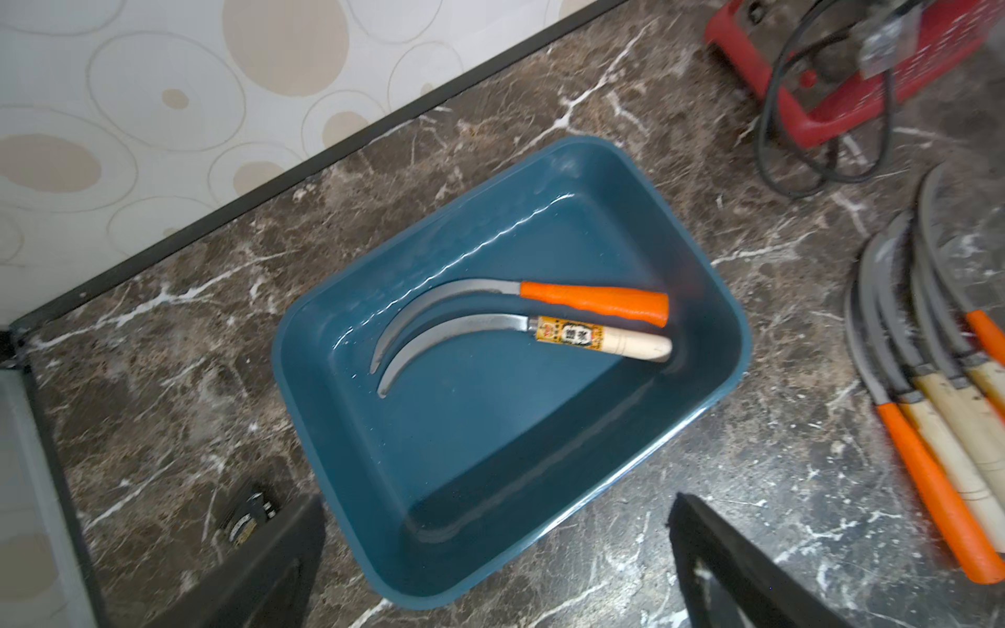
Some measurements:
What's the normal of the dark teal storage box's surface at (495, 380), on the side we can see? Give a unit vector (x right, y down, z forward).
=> [0.00, -0.20, -0.98]
